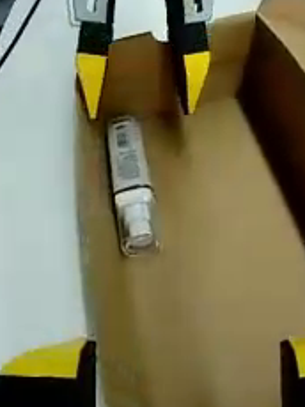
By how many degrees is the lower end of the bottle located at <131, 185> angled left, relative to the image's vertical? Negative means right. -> -9
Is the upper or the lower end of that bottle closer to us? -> Lower.
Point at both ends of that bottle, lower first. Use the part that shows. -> <142, 253> and <121, 117>
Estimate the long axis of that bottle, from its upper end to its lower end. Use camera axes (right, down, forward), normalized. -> x=0.16, y=0.85, z=-0.49
